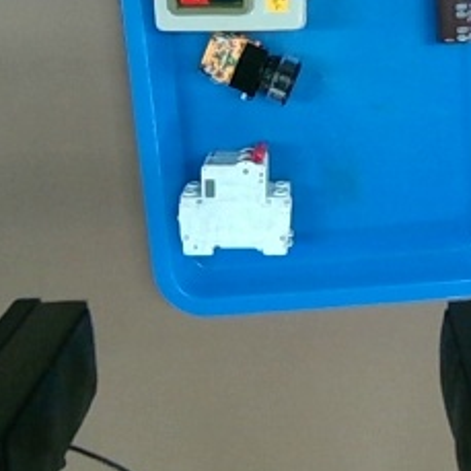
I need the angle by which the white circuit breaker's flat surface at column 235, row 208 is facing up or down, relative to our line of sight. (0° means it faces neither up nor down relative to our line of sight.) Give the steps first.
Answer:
Normal (right, down, forward): x=-0.04, y=0.36, z=-0.93
Result: down by 19°
